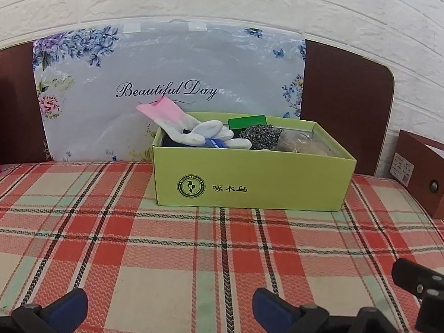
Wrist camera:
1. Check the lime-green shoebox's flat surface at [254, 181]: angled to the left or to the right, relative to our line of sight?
To the right.
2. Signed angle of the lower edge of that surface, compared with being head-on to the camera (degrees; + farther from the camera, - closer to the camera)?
31
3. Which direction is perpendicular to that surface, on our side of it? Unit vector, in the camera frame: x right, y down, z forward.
x=0.09, y=0.47, z=-0.88
